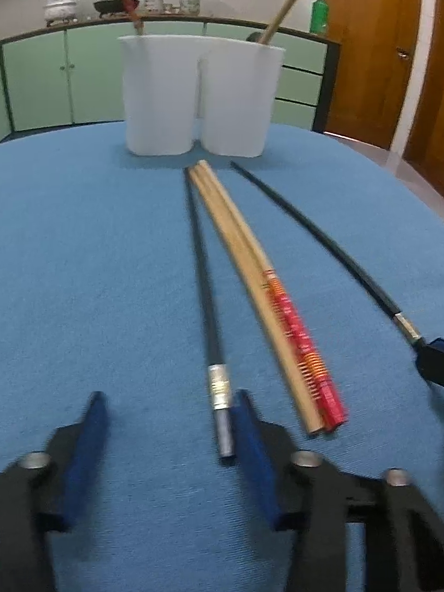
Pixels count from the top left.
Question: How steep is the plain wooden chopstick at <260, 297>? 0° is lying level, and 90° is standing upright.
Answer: 0°

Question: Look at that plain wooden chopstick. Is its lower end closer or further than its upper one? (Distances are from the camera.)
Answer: closer

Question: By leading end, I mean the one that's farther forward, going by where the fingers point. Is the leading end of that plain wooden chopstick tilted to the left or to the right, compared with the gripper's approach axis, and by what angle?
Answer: left by 11°

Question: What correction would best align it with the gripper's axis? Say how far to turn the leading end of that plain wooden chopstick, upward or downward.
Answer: turn it down by 35°

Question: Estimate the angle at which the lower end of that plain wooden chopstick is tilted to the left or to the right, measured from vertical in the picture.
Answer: right by 24°

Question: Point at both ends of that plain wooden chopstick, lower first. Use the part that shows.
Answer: <313, 433> and <194, 166>

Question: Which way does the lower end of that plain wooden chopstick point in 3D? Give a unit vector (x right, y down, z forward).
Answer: [0.26, 0.73, -0.63]

